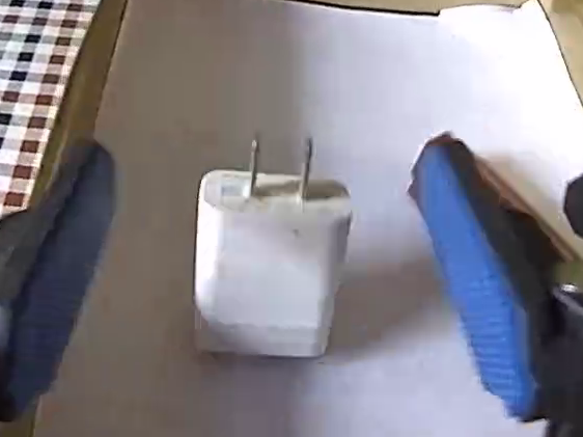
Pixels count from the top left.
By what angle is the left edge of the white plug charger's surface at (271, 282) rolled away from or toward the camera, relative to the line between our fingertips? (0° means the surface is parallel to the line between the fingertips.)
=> away by 3 degrees
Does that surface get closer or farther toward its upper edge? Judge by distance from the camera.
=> closer
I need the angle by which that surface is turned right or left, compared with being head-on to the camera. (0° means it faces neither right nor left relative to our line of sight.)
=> left by 2 degrees
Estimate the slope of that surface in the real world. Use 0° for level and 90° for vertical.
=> 71 degrees
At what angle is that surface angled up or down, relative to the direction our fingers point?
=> down by 1 degree
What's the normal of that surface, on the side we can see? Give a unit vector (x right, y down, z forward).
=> x=0.00, y=0.60, z=-0.80
